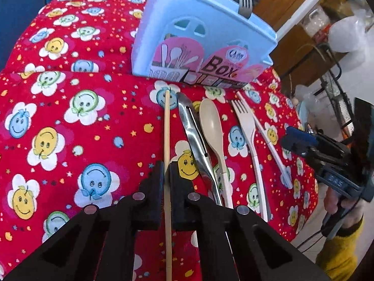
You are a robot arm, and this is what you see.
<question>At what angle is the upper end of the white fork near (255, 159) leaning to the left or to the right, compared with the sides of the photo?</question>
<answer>12 degrees left</answer>
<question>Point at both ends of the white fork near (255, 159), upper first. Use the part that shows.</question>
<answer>(238, 98) and (264, 222)</answer>
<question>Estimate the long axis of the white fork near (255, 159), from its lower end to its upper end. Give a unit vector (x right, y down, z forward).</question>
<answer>x=-0.18, y=-0.96, z=0.22</answer>
